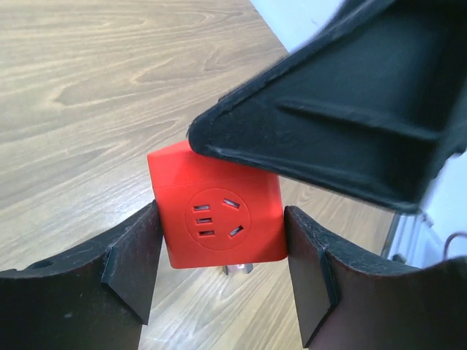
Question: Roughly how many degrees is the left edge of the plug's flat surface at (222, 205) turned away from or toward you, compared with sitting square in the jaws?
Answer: 6° away from me.

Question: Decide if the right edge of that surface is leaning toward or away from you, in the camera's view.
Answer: Toward me.

